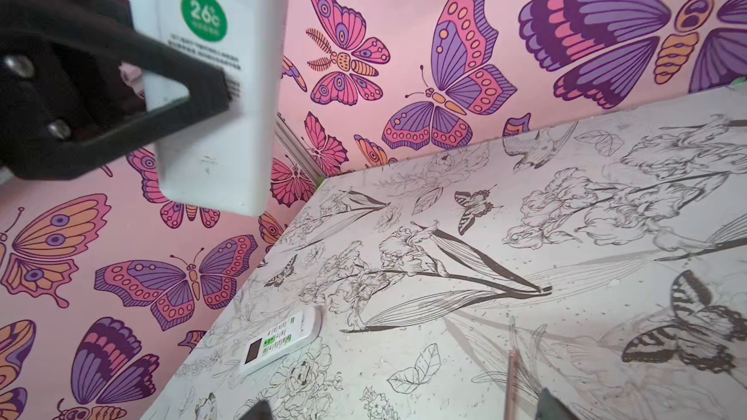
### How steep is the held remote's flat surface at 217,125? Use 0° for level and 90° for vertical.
89 degrees

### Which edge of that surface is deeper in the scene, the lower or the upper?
lower

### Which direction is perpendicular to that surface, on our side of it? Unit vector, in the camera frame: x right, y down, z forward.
x=0.02, y=0.55, z=-0.84

